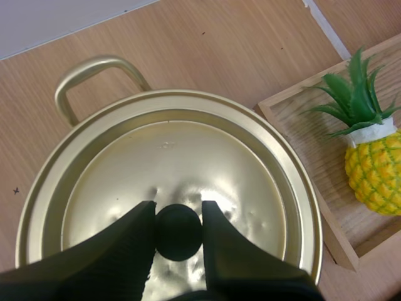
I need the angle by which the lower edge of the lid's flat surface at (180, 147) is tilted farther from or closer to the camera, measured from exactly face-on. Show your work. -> Normal (right, down, forward): (0.07, -0.25, -0.97)
Result: 15° closer
